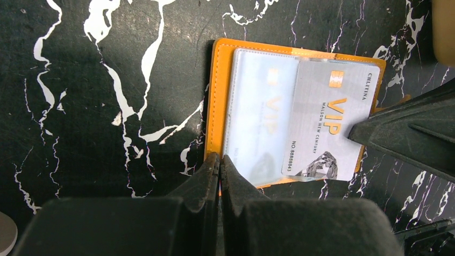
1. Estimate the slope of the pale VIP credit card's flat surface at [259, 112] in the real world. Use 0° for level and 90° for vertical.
3 degrees
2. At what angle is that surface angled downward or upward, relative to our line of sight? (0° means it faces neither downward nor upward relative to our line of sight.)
15 degrees downward
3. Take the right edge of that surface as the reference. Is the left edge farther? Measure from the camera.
no
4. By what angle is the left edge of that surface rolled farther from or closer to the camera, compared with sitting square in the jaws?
22 degrees closer to the camera
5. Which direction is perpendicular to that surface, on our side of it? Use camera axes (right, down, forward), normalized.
[0.39, 0.28, -0.88]
